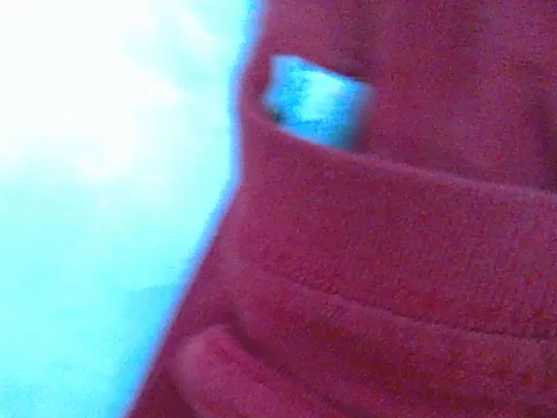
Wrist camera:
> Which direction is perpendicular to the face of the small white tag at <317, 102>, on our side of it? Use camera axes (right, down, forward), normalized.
[0.13, -0.40, -0.91]
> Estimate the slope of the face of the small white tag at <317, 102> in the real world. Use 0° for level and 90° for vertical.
5 deg
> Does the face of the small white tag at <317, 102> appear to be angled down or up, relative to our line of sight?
up
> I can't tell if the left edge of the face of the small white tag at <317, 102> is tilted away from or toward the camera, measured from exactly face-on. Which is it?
toward
